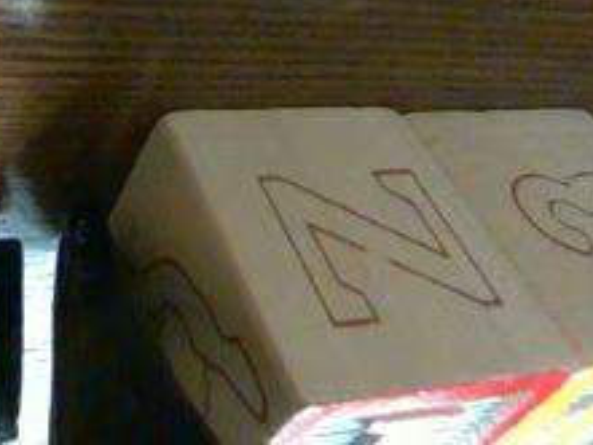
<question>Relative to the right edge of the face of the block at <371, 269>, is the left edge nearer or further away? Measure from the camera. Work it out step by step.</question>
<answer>Normal (right, down, forward): [0.47, -0.57, -0.67]
Result: Nearer</answer>
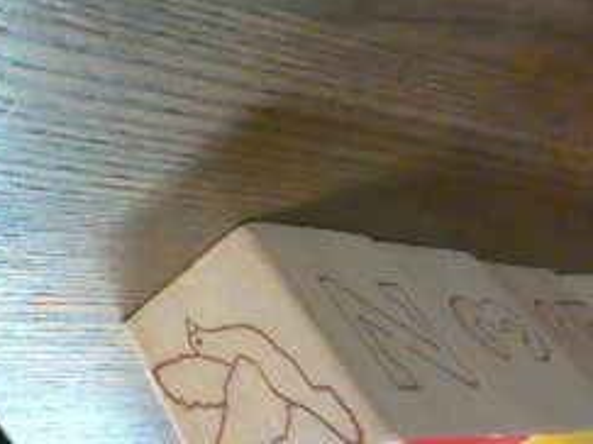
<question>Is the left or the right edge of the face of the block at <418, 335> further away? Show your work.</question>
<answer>Normal (right, down, forward): [0.70, -0.58, -0.42]
Result: Right</answer>
